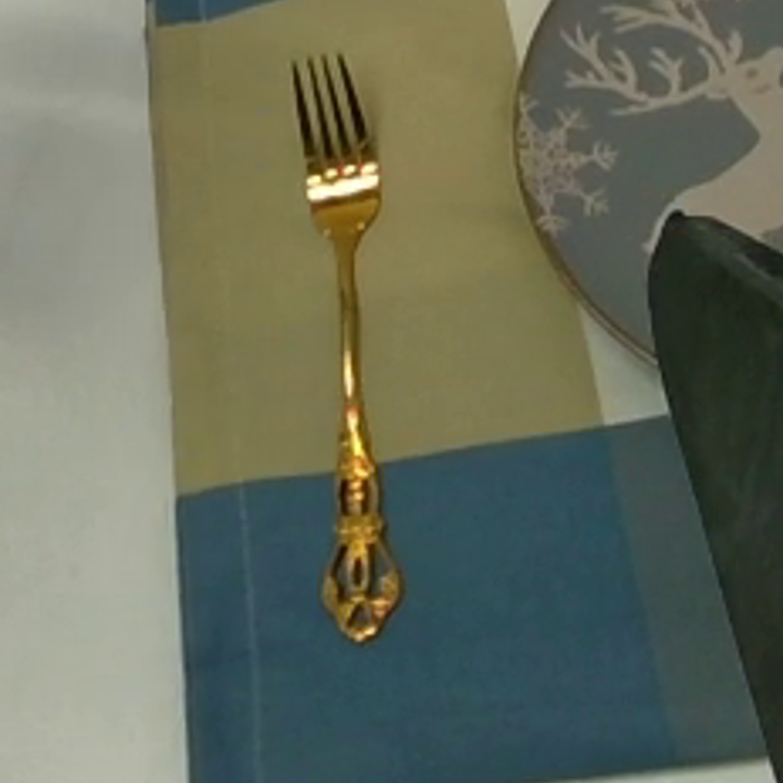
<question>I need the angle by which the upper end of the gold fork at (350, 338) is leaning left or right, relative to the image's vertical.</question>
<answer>left by 2 deg</answer>
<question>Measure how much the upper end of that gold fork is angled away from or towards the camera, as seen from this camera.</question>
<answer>away by 20 deg</answer>
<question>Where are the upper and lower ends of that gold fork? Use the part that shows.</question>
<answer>(338, 57) and (362, 642)</answer>
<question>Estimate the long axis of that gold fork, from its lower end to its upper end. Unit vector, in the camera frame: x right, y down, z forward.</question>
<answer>[-0.04, -0.96, 0.29]</answer>
